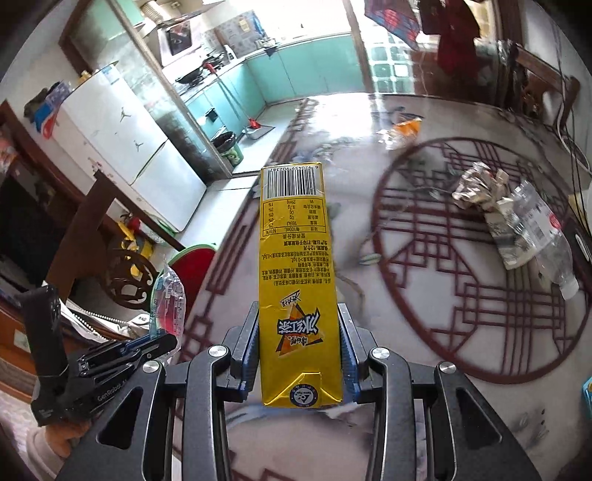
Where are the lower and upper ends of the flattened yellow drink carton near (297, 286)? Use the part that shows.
(302, 409) and (292, 162)
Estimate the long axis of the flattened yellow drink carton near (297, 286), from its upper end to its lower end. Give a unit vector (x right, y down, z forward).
x=0.04, y=0.94, z=-0.35
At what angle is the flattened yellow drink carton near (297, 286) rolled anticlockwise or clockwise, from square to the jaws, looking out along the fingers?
3 deg anticlockwise
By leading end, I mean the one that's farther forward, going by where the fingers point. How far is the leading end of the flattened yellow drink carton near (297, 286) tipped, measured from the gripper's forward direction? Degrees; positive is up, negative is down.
57
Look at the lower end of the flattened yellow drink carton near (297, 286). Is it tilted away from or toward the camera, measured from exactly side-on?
toward the camera
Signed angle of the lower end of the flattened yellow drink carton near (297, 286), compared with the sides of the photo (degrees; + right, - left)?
2
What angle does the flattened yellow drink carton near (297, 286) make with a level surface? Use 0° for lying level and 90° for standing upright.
13 deg
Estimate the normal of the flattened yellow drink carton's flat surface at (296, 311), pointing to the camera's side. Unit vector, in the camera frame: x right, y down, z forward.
x=-0.05, y=-0.36, z=-0.93
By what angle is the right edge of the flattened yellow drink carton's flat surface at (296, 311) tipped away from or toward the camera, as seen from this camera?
3 deg toward the camera
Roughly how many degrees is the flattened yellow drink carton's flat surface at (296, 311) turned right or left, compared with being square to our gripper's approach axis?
4 deg left
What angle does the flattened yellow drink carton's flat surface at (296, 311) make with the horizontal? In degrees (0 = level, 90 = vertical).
20 deg
